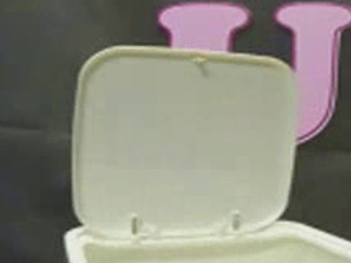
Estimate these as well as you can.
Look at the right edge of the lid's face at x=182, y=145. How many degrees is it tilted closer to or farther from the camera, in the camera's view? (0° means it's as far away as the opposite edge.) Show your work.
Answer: Normal (right, down, forward): [0.28, 0.16, -0.95]
Result: Farther by 17°
